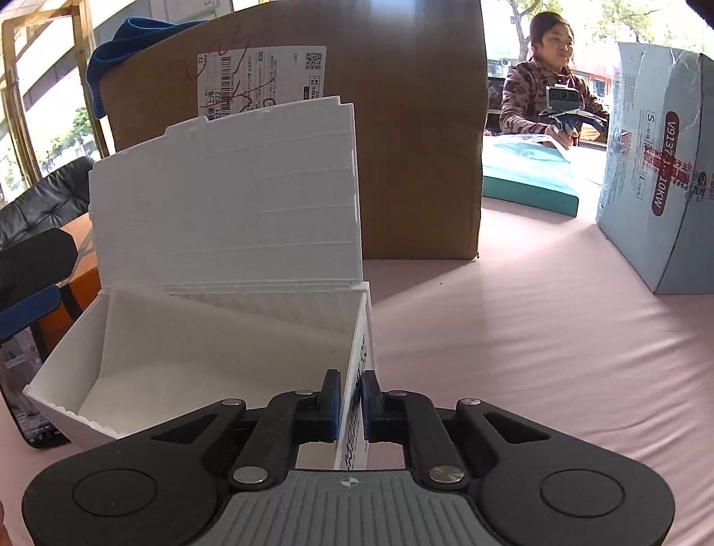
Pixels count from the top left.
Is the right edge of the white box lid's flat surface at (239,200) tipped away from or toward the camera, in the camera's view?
toward the camera
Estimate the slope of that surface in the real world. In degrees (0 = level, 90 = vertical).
68 degrees
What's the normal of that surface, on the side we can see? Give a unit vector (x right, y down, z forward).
(-0.16, 0.24, -0.96)
